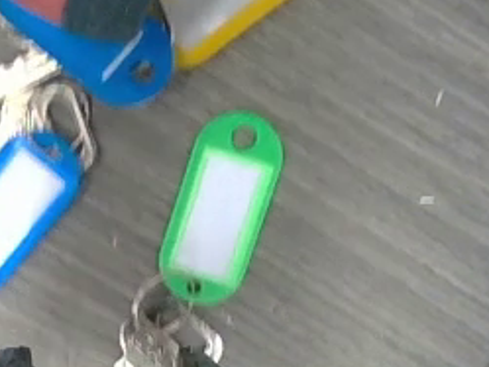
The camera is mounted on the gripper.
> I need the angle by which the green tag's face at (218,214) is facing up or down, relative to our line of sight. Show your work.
Normal (right, down, forward): [0.08, 0.09, -0.99]
Result: 7 deg down.
